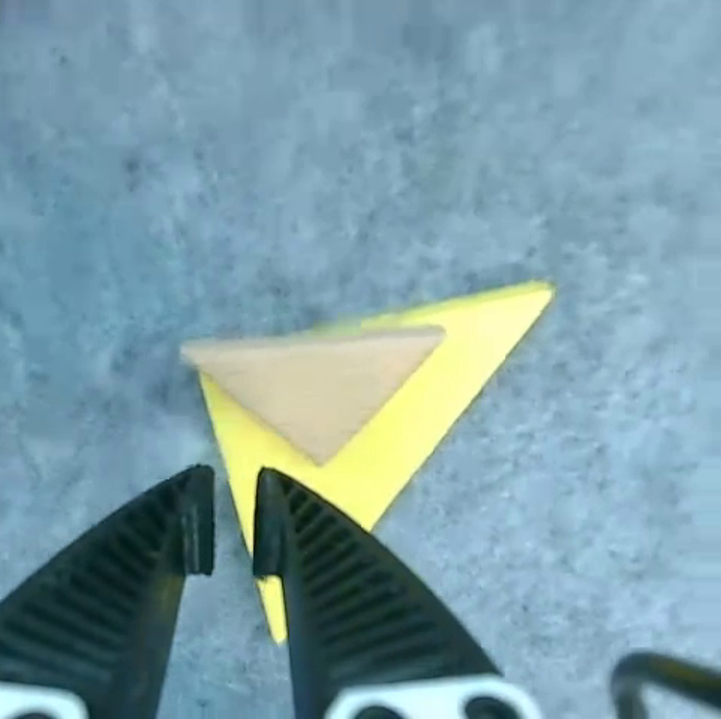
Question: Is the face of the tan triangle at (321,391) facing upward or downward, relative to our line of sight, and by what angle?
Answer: 27° down.

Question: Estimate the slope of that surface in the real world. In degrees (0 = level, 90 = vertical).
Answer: 2°.

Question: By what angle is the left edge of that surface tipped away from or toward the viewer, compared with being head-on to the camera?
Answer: 3° toward.

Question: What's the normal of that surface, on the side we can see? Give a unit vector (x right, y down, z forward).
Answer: [0.10, 0.40, -0.91]

